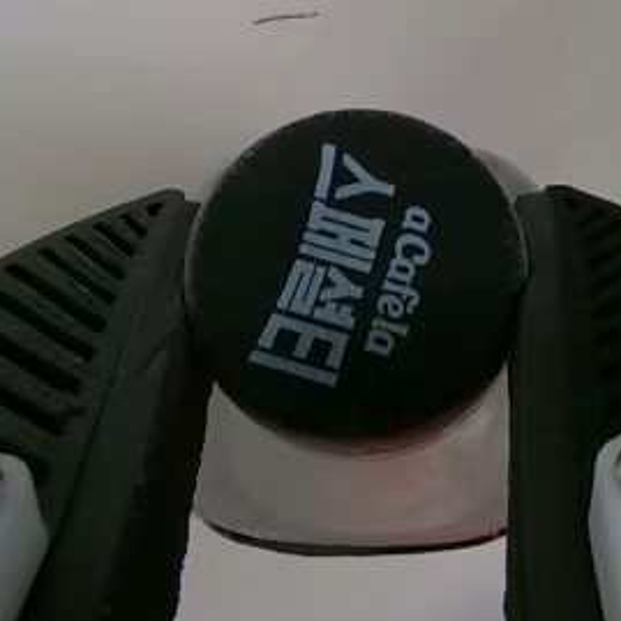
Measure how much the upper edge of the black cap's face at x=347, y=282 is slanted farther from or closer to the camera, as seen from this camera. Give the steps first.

Normal (right, down, forward): (-0.08, -0.27, -0.96)
Result: farther by 18°

